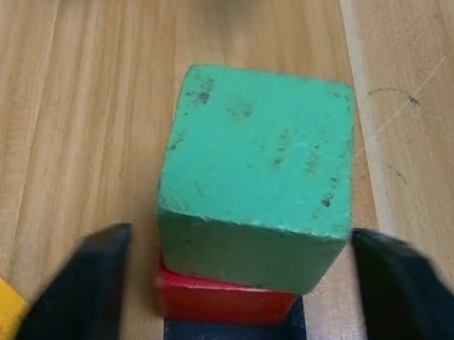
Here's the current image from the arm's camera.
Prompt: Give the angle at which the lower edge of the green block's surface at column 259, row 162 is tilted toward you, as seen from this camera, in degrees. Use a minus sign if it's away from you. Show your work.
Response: Normal (right, down, forward): [0.01, -0.47, -0.89]
Result: 29

